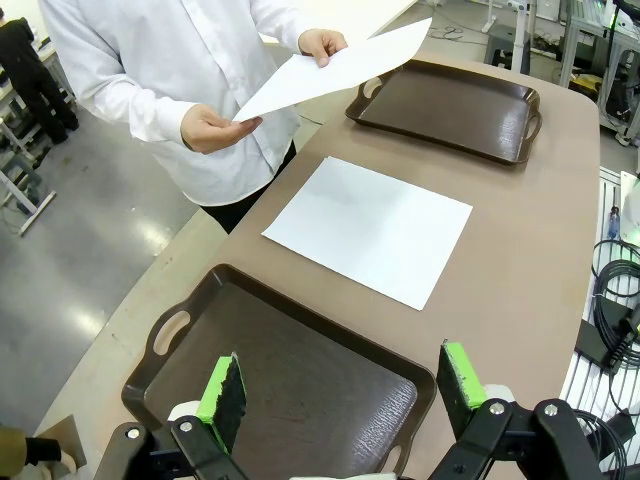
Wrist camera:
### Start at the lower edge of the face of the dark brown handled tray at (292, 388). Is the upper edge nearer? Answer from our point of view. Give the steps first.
Normal (right, down, forward): x=-0.17, y=-0.57, z=-0.80
Result: No.

